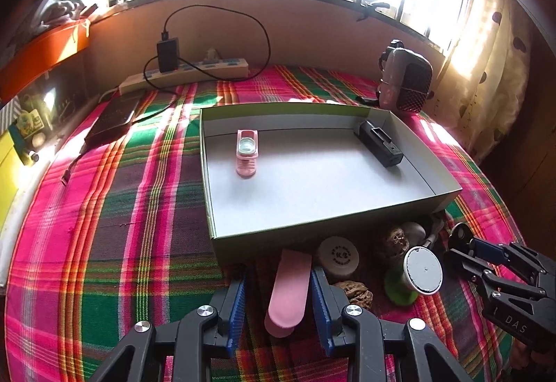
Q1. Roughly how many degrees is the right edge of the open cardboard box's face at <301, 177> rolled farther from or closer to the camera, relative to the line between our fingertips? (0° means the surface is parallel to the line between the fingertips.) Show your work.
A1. Normal (right, down, forward): x=0.12, y=-0.67, z=-0.74
Line between the fingertips: x=1.00, y=0.01, z=0.01
Result: 6° farther from the camera.

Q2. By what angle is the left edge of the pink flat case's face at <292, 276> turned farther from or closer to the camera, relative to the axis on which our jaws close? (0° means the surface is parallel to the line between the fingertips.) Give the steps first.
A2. Normal (right, down, forward): x=0.13, y=-0.76, z=-0.63
Line between the fingertips: x=1.00, y=0.01, z=0.01
Result: 7° closer to the camera.

